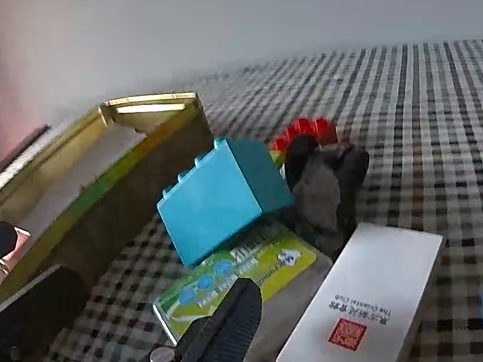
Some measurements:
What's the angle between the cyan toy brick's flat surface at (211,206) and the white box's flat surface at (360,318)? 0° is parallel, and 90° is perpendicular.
56 degrees
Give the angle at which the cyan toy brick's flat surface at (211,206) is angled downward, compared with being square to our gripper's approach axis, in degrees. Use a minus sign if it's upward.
-9
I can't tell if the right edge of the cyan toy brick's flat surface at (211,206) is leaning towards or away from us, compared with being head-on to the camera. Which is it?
towards
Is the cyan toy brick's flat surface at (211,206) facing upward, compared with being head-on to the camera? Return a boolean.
false
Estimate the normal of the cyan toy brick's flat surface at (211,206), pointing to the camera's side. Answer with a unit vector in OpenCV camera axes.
x=-0.62, y=0.07, z=-0.78
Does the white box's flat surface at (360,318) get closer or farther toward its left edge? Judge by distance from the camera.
farther
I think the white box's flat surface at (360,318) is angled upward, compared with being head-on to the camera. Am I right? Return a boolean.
true
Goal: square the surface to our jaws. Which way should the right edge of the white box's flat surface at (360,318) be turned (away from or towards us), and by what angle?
turn it 7 degrees away from us
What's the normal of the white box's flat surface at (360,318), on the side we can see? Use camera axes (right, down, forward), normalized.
x=-0.32, y=-0.78, z=-0.54
